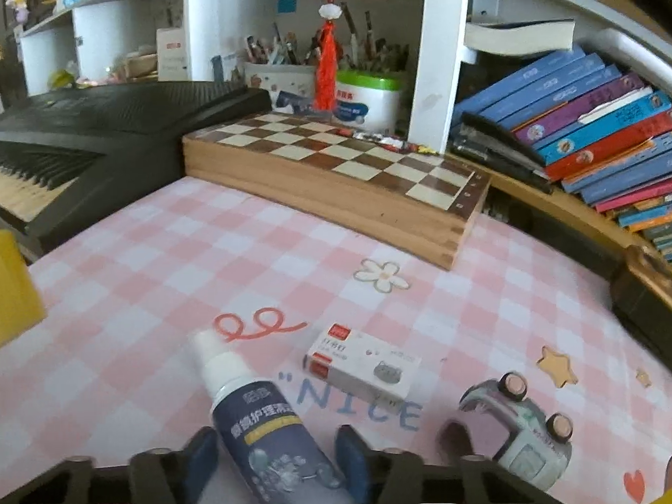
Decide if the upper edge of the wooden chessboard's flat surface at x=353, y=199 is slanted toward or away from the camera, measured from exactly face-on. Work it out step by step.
Normal (right, down, forward): [-0.47, 0.38, -0.80]
Result: Toward

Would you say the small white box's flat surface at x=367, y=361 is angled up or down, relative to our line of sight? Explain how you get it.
Normal (right, down, forward): [0.10, -0.80, -0.59]
Result: Up

